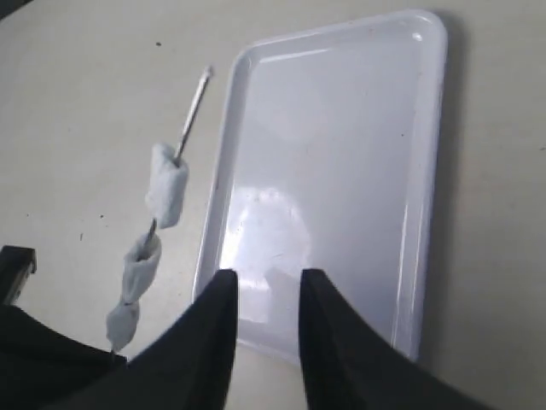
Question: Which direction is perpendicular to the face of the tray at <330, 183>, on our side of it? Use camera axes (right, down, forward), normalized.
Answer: x=-0.57, y=-0.17, z=-0.80

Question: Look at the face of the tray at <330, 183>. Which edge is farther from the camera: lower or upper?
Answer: The upper edge.

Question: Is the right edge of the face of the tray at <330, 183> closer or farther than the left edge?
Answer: Closer.

